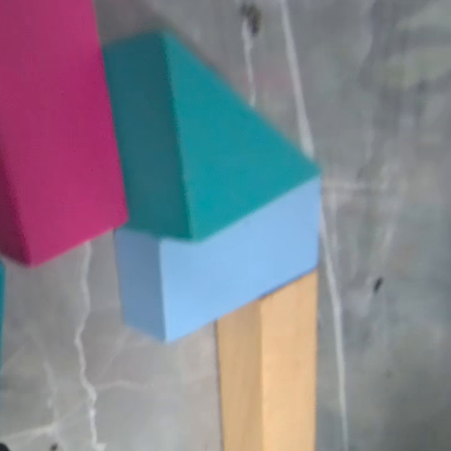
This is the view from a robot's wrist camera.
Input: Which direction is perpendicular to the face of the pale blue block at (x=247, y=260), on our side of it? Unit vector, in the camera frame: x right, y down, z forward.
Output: x=0.77, y=0.22, z=-0.59
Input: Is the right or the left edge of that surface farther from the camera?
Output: Right.
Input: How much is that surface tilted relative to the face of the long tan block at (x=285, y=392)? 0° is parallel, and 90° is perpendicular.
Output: 4°.
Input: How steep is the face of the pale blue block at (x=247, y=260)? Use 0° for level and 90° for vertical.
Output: 3°.
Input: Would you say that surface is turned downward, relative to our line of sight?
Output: Yes.
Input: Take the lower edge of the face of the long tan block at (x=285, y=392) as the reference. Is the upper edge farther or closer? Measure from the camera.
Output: Closer.
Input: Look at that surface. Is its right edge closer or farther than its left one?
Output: Farther.
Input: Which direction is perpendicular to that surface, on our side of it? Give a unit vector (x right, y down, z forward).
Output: x=0.80, y=0.16, z=-0.57
